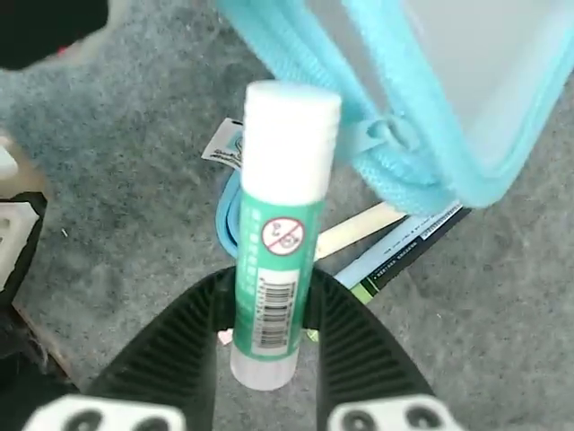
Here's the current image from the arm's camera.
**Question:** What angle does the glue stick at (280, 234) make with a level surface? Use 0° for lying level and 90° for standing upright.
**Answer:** 18 deg

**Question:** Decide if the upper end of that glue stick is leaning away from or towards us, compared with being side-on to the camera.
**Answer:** towards us

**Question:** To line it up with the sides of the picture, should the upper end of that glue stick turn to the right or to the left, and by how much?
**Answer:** turn it 7 deg to the left

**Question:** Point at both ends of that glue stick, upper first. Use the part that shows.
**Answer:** (298, 84) and (260, 390)

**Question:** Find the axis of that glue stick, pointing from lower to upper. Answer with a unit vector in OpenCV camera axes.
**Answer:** x=0.11, y=-0.87, z=-0.49

